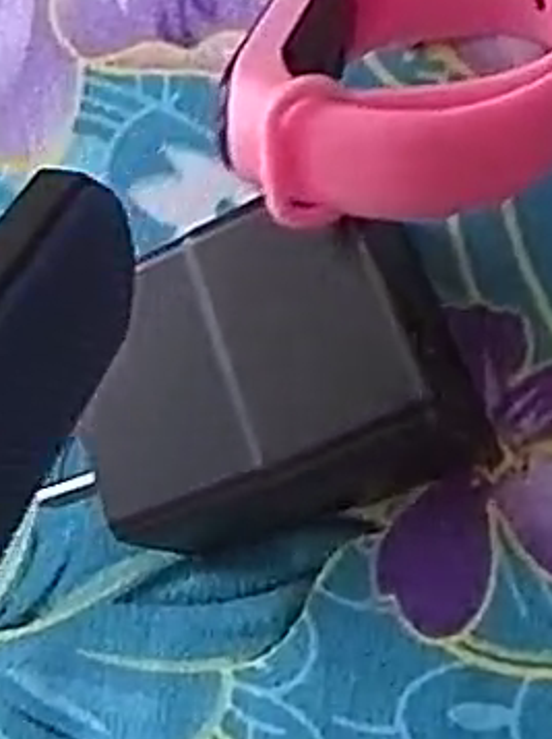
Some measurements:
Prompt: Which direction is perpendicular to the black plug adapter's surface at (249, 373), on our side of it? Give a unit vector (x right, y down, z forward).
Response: (-0.43, -0.15, -0.89)

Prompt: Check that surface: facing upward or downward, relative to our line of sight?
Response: Up

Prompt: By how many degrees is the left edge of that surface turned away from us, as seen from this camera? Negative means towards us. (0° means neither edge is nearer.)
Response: 27

